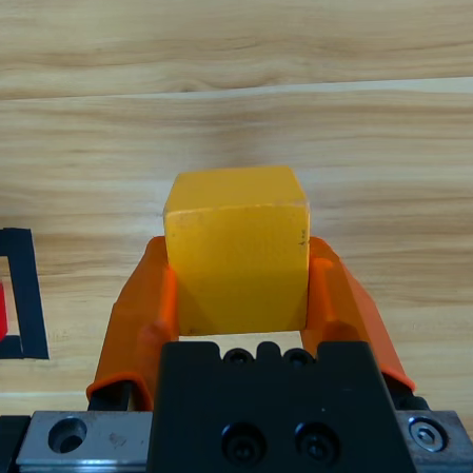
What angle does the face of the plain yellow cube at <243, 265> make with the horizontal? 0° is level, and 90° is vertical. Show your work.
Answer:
Normal (right, down, forward): [0.00, 0.40, -0.92]
Up: [0.01, 0.25, -0.97]
Result: 9°
